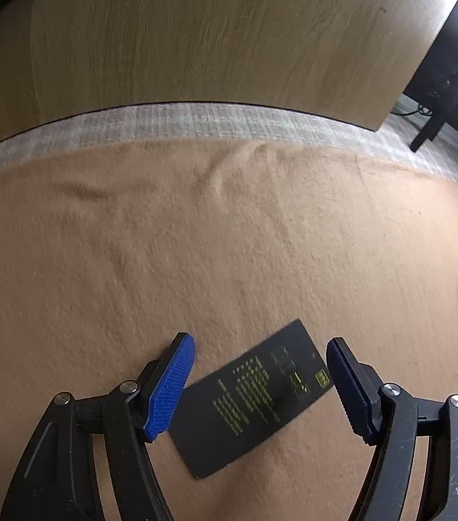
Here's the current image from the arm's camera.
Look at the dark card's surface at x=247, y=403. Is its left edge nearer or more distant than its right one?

nearer

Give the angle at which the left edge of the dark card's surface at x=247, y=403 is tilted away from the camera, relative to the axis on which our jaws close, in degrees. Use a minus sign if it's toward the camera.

-17

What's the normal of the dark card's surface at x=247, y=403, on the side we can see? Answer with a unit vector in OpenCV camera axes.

(0.19, -0.33, -0.92)

